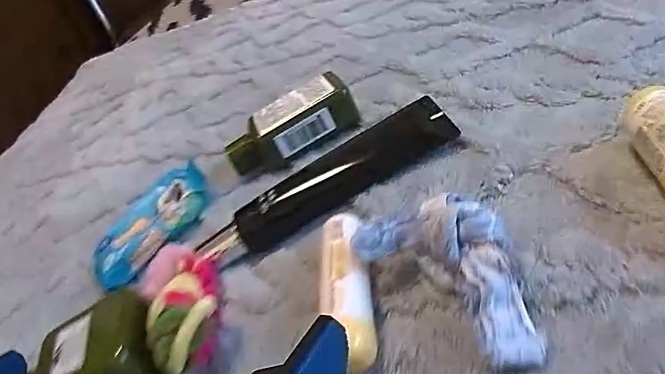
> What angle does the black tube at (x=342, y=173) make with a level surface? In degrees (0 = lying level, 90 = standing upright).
2 degrees
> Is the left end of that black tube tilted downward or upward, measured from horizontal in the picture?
Down
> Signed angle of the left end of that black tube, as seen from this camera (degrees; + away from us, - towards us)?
-4
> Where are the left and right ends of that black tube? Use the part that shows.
(x=239, y=239) and (x=449, y=111)
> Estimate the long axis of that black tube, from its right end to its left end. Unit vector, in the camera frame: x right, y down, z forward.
[-0.86, 0.52, -0.04]
